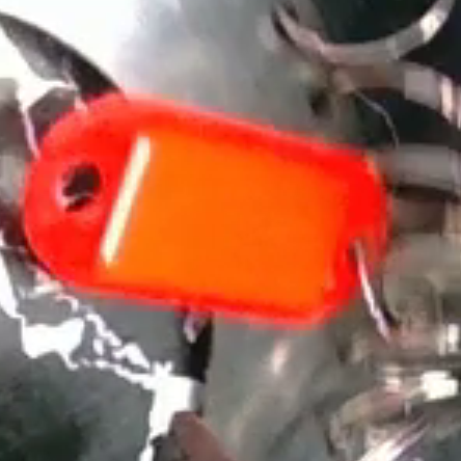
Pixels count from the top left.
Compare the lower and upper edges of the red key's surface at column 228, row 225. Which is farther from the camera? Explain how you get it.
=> Normal (right, down, forward): x=0.57, y=0.28, z=-0.77
Result: the lower edge
